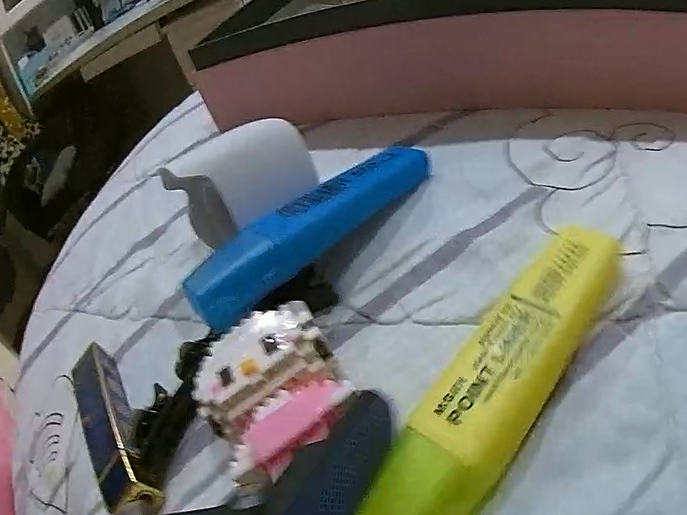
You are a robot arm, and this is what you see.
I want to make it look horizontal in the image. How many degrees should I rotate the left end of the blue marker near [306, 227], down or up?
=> turn it up by 34°
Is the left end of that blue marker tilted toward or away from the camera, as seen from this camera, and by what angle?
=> toward by 26°
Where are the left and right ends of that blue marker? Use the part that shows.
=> [194, 310] and [425, 152]
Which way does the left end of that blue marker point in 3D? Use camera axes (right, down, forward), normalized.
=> x=-0.73, y=0.53, z=-0.44
